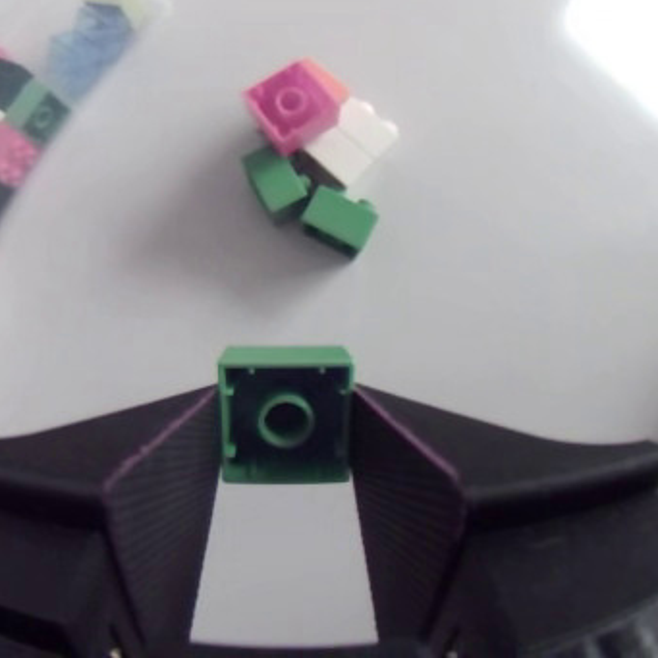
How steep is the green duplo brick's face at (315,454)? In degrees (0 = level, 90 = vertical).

11°

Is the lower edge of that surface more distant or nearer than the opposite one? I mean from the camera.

more distant

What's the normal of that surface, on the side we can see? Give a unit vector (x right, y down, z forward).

[0.07, 0.19, -0.98]

